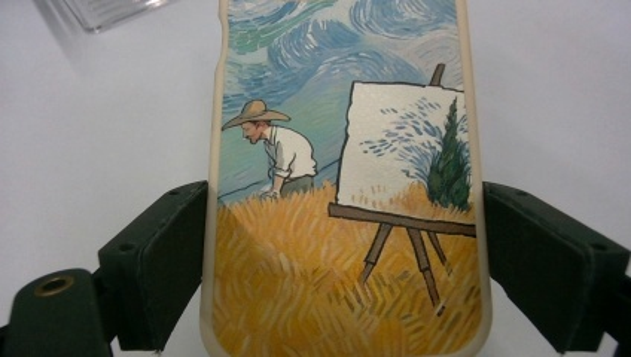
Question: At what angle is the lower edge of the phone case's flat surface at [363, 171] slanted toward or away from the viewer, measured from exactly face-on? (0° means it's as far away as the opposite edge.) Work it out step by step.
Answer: Normal (right, down, forward): [-0.04, -0.20, -0.98]
Result: Toward by 13 deg.

